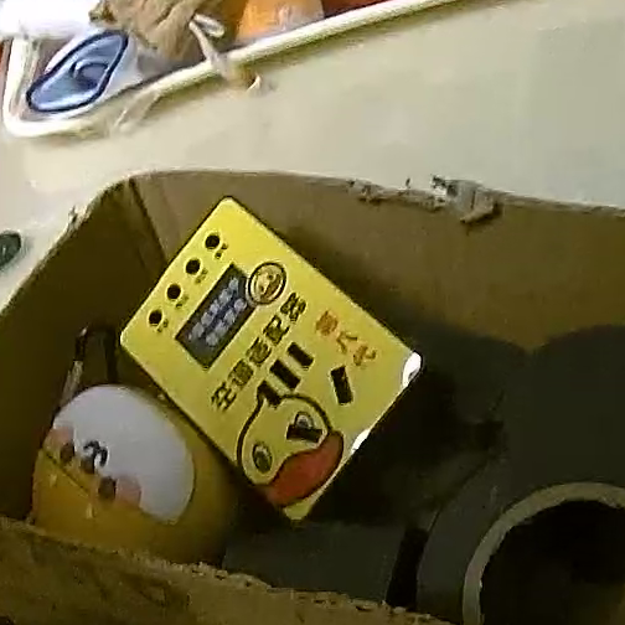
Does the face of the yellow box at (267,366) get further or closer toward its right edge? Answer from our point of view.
Closer
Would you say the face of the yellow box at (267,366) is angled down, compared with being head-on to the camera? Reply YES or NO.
NO
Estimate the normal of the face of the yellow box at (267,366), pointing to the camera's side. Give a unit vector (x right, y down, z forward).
(-0.42, -0.30, -0.86)
